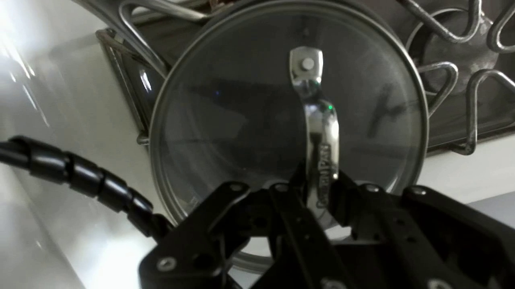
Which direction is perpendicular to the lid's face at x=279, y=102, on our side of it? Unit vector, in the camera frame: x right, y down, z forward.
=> (0.05, 0.34, -0.94)
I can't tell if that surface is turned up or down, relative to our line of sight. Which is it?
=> down
